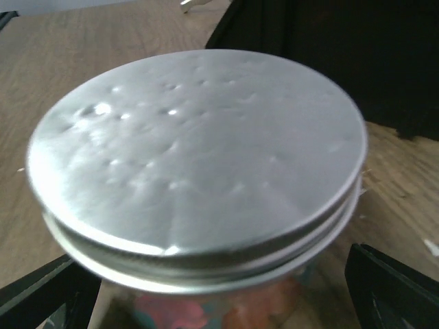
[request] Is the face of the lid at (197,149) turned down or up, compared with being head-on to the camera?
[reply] up
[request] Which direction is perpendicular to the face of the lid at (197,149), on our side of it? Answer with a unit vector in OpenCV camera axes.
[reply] [0.01, -0.71, -0.70]
